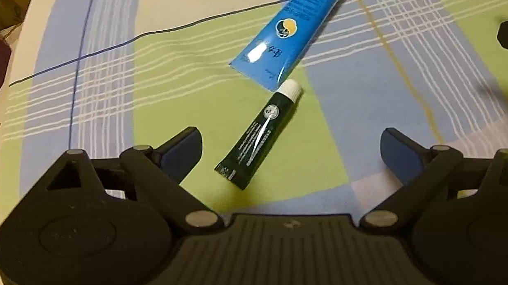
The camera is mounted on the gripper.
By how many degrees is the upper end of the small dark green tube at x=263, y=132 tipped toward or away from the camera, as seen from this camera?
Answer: 2 degrees away from the camera
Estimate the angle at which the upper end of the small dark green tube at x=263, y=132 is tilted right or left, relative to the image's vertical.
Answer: 35 degrees right
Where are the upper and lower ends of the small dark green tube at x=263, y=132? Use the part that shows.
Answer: x=298, y=82 and x=229, y=181
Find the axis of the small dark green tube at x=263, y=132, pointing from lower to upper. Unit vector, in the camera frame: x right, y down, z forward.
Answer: (0.57, -0.82, 0.00)
